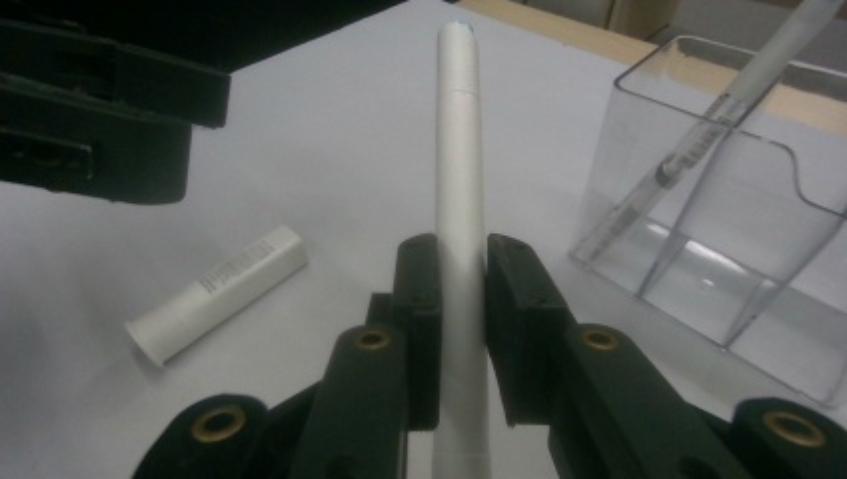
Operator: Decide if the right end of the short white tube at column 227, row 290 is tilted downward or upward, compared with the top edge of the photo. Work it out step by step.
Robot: Ends: right column 301, row 239; left column 141, row 348
Result: Up
